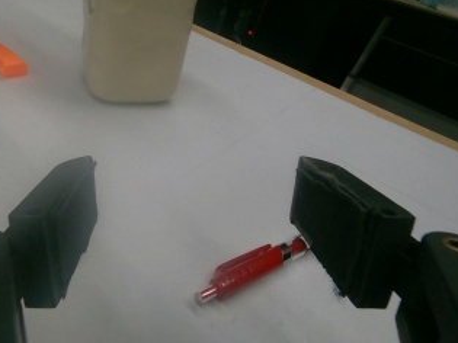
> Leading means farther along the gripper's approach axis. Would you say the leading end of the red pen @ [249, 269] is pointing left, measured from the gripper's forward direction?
nope
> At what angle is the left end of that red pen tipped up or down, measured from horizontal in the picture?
27° down
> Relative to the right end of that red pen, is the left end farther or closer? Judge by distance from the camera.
closer
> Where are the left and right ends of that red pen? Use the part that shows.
[195, 297] and [305, 240]
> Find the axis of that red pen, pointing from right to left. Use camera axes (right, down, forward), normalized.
(-0.76, 0.24, -0.61)
